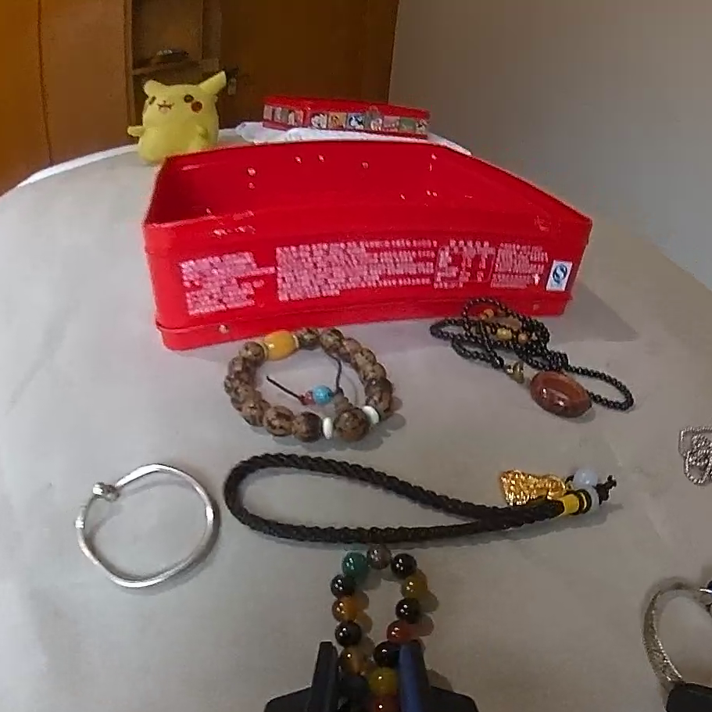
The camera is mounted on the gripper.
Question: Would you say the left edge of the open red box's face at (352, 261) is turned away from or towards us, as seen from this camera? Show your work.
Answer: Normal (right, down, forward): (0.29, 0.52, -0.80)
Result: Towards.

